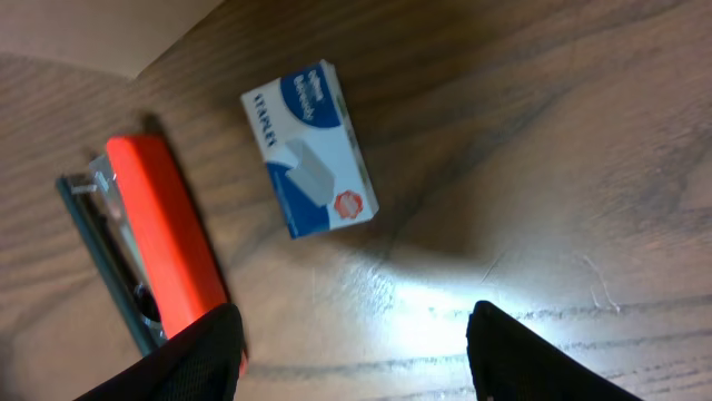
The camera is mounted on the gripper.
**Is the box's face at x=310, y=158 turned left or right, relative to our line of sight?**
left

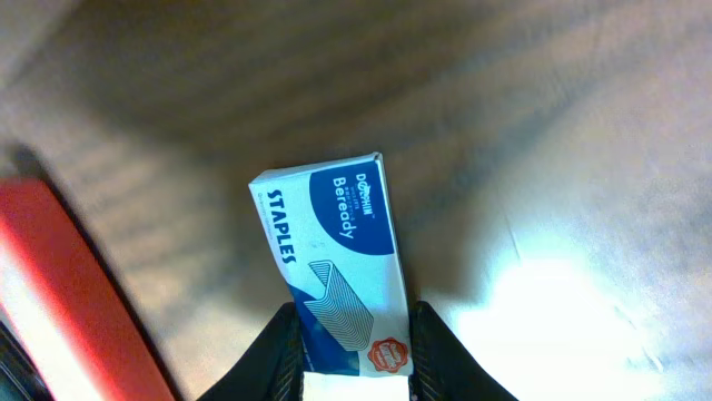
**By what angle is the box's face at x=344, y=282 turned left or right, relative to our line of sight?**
left by 7°

